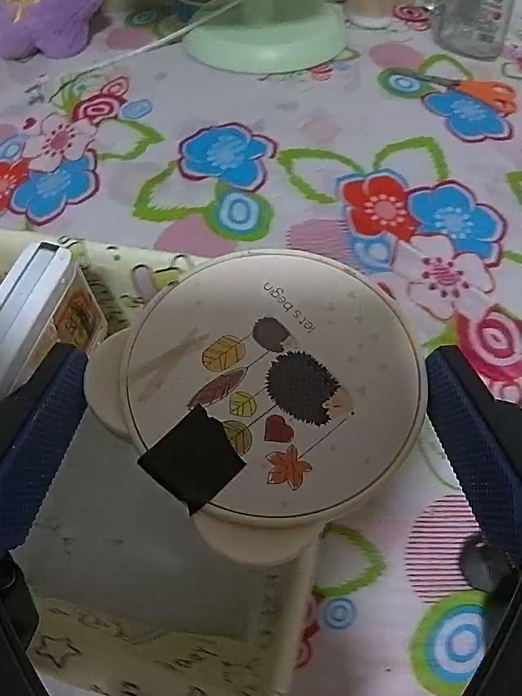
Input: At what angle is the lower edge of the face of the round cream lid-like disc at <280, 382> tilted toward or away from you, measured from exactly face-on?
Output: toward by 24°
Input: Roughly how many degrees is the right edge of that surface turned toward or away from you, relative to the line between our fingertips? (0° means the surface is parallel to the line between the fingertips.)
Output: 0°
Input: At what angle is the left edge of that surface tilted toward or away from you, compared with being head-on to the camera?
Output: toward by 2°
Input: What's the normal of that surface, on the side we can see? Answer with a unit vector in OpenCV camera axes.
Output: (0.00, -0.47, -0.88)
